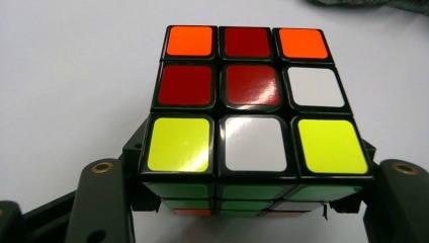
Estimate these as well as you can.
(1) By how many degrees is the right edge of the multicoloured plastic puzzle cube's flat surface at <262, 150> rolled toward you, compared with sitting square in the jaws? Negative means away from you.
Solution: 0
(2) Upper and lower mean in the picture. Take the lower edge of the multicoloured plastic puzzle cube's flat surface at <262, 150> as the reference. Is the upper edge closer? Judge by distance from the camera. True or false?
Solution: False
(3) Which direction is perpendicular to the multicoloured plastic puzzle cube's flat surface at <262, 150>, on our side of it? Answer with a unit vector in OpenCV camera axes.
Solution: (0.01, -0.50, -0.86)
